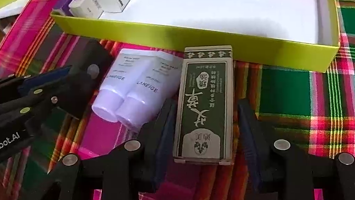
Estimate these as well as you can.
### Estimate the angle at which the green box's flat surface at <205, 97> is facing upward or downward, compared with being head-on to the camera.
23 deg upward

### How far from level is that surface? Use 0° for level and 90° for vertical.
5 deg

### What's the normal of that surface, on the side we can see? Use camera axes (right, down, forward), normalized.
[-0.18, -0.38, -0.91]

